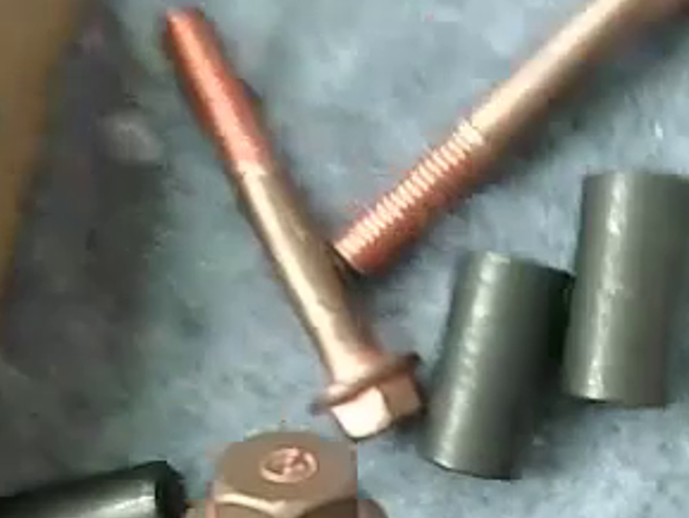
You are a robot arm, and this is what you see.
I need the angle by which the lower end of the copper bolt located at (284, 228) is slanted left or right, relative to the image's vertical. 28 degrees right
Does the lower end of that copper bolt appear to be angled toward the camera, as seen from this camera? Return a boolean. True
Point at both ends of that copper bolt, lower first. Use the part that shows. (388, 428) and (171, 11)
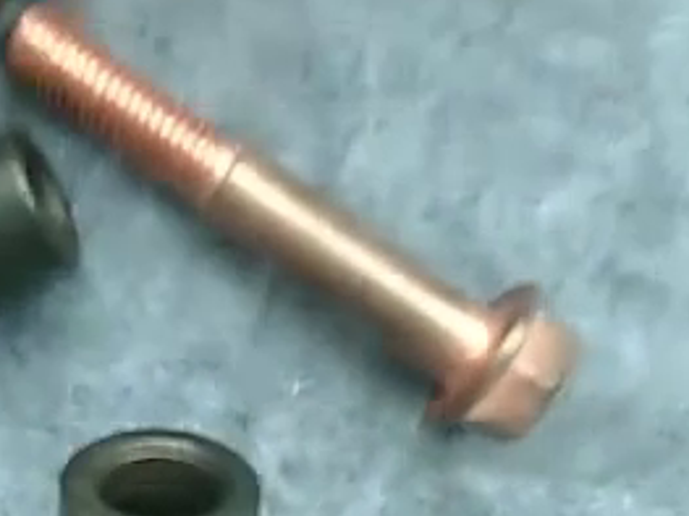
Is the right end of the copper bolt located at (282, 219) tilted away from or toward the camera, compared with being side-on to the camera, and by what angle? 0 degrees
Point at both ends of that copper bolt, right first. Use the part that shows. (548, 404) and (12, 31)
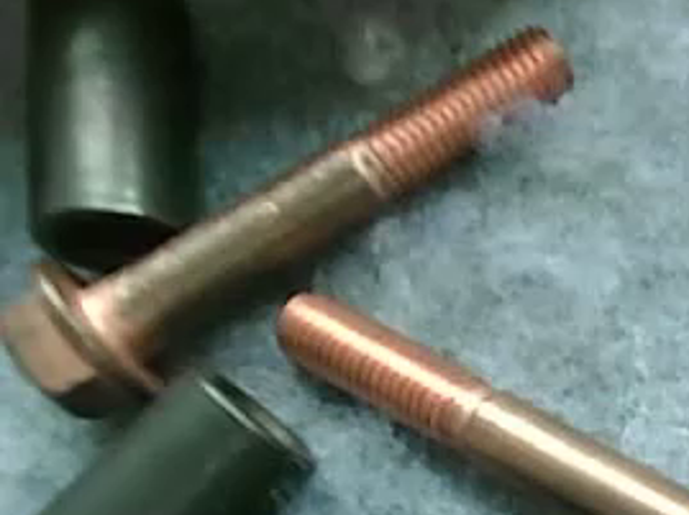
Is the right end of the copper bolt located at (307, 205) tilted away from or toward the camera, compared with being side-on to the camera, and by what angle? 2 degrees away from the camera
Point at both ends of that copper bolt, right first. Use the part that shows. (562, 51) and (28, 375)
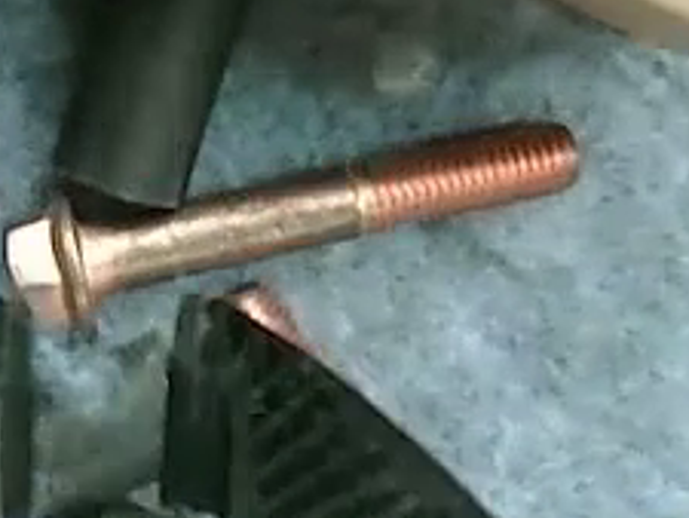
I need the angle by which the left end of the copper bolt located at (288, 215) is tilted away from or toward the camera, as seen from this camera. 8 degrees toward the camera
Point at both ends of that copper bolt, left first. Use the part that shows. (11, 284) and (575, 144)
